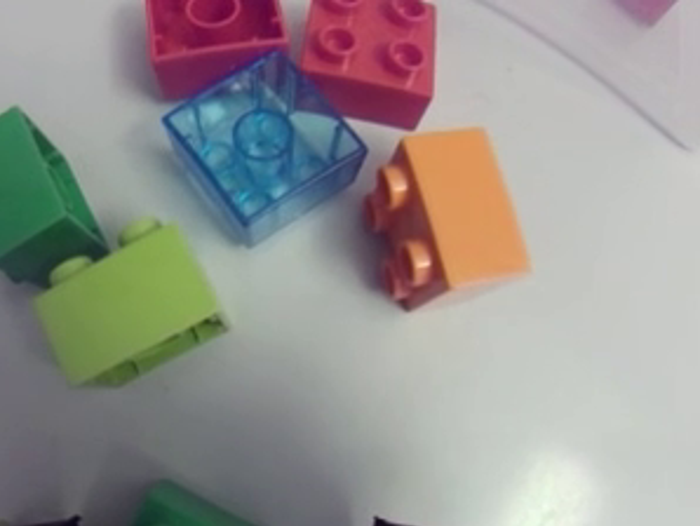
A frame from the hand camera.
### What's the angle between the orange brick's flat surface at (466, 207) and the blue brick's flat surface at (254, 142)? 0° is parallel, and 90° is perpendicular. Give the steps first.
Normal (right, down, forward): x=0.16, y=-0.23, z=-0.96
Other normal: x=0.30, y=-0.18, z=-0.94
Result: 9°

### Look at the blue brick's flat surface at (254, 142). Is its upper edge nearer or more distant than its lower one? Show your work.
Normal (right, down, forward): x=0.30, y=-0.18, z=-0.94
Result: More distant

